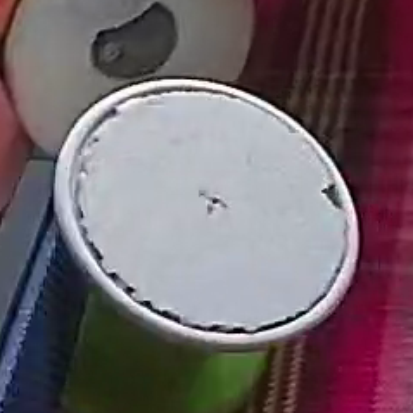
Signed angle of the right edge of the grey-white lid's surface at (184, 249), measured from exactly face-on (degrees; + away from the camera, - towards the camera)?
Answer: 6
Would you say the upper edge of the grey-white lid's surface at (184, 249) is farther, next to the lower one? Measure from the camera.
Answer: yes
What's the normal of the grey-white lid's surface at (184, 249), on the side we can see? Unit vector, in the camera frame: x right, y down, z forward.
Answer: [0.11, -0.46, -0.88]
